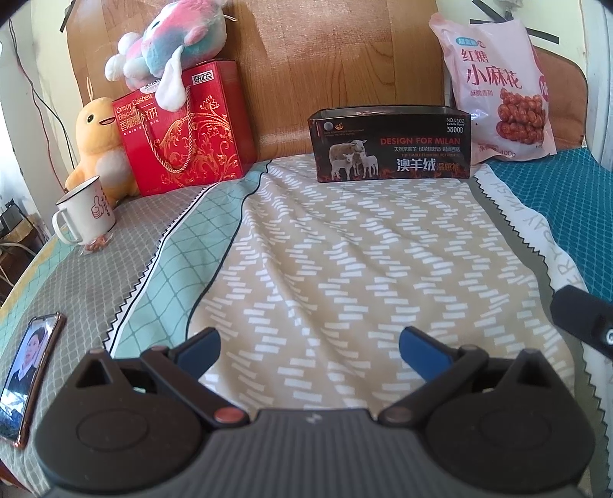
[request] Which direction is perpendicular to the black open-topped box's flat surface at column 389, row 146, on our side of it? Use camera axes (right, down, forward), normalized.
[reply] x=-0.16, y=0.56, z=-0.82
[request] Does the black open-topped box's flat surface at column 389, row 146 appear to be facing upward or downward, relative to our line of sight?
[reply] Downward
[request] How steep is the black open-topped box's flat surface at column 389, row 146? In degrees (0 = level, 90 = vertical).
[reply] 85°
